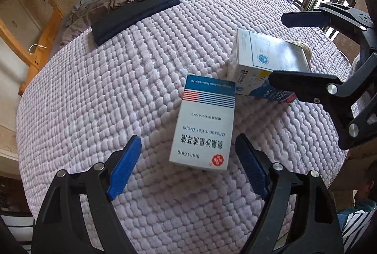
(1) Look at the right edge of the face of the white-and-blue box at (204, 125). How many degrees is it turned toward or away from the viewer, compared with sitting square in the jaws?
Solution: 3 degrees toward.
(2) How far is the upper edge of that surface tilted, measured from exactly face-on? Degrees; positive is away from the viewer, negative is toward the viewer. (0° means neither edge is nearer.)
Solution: 13
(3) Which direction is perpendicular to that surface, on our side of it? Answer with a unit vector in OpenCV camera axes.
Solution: [-0.02, -0.21, -0.98]
